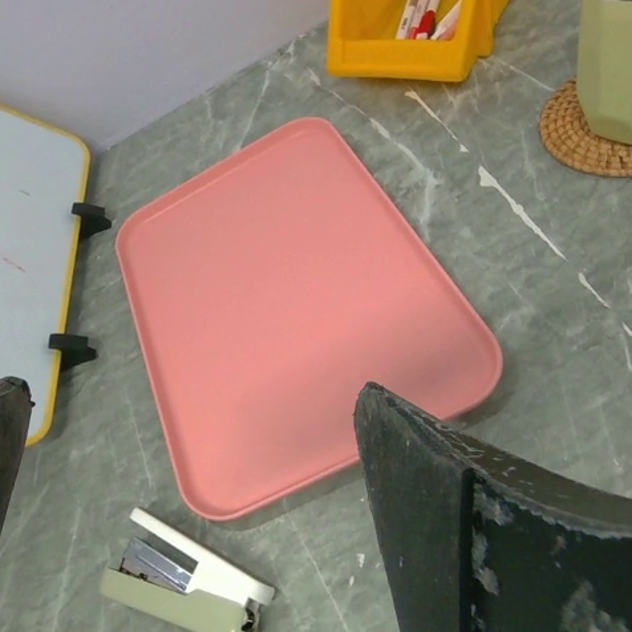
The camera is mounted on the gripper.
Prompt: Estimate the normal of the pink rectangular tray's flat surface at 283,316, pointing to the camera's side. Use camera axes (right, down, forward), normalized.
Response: [-0.27, -0.49, -0.83]

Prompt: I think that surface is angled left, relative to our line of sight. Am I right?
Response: yep

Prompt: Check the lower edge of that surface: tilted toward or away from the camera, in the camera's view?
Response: toward

